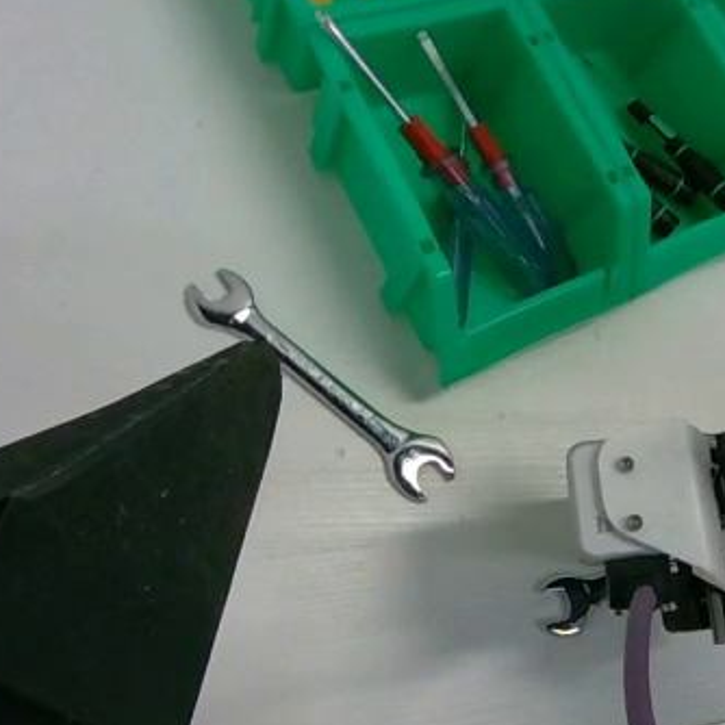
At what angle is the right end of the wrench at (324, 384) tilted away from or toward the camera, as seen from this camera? Toward the camera by 4 degrees
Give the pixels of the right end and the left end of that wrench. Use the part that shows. (445, 487) and (198, 276)
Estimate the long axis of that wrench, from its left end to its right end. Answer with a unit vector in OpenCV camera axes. [0.75, 0.66, -0.05]
